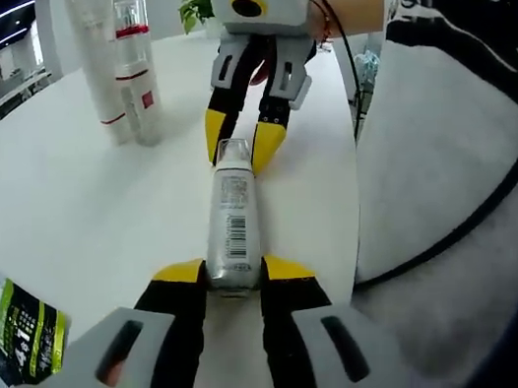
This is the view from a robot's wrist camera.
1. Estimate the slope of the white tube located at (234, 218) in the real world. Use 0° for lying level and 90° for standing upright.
1°.
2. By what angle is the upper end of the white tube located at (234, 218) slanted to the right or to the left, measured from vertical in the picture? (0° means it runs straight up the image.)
Right by 1°.
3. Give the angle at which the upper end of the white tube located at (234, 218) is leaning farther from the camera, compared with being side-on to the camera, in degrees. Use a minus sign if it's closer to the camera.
41
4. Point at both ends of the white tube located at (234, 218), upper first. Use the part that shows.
(235, 139) and (233, 296)
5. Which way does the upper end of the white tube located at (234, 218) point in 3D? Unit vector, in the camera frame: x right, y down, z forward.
(-0.08, -0.75, 0.65)
